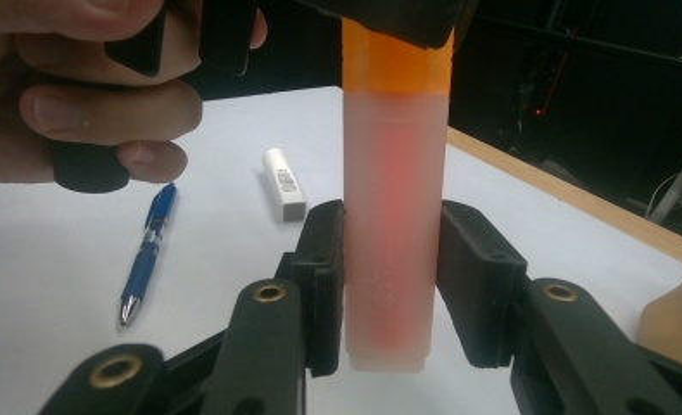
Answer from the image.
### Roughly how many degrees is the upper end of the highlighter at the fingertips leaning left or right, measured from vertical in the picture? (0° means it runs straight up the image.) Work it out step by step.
Ends: upper x=402, y=18; lower x=385, y=371
Result: 3 degrees right

